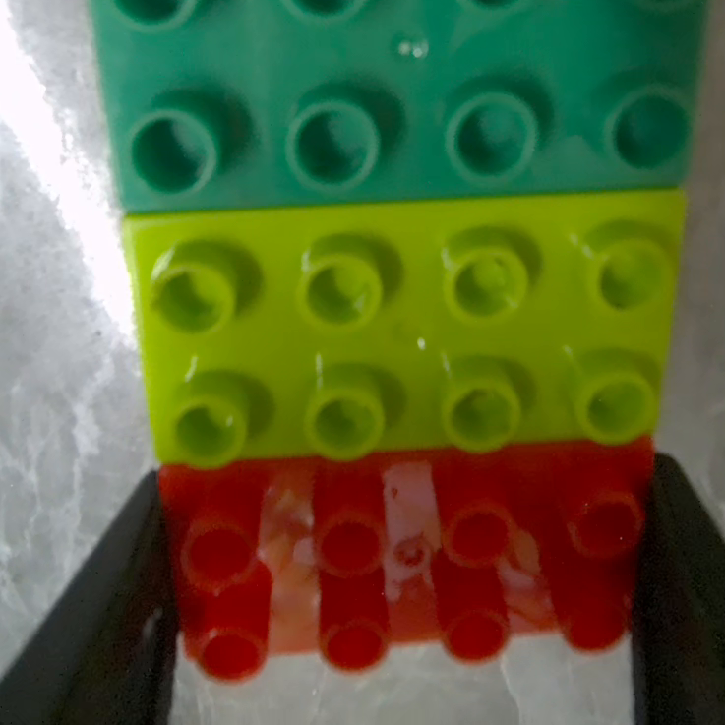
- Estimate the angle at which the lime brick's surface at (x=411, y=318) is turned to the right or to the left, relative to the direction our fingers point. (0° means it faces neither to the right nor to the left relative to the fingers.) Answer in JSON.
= {"direction": "right", "degrees": 3}
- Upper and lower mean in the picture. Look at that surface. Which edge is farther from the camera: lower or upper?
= The lower edge.
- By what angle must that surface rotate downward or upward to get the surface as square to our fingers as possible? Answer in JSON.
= {"turn": "down", "degrees": 9}
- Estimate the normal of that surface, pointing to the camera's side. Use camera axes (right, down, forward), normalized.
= x=0.05, y=0.57, z=-0.82
